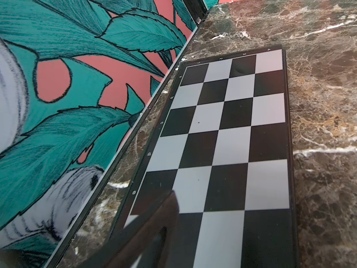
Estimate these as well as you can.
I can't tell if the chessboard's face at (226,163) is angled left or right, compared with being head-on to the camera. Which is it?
Left
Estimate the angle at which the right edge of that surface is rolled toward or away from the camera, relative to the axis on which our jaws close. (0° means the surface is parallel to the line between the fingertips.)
11 degrees toward the camera
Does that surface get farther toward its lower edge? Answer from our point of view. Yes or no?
No
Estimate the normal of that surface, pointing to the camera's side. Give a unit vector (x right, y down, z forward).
[-0.52, -0.51, -0.68]
